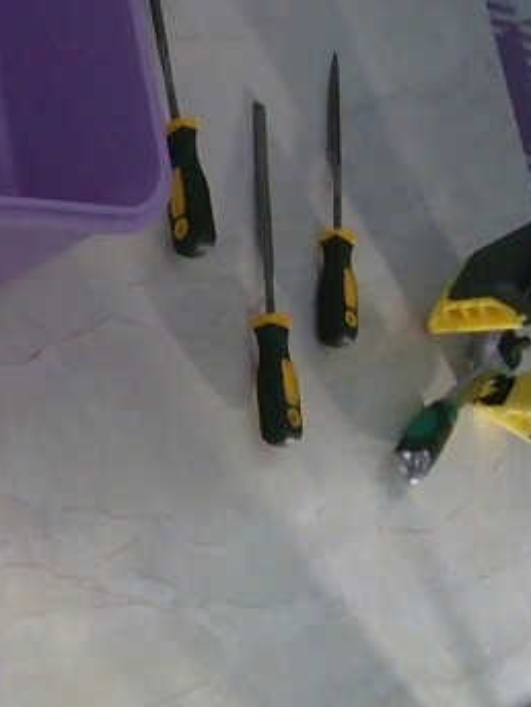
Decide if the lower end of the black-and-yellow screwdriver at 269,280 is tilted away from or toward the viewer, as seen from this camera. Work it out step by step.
Ends: lower 281,445; upper 255,103
Axis, upper to lower (right, down, forward): (0.08, 0.89, -0.45)
Result: Toward.
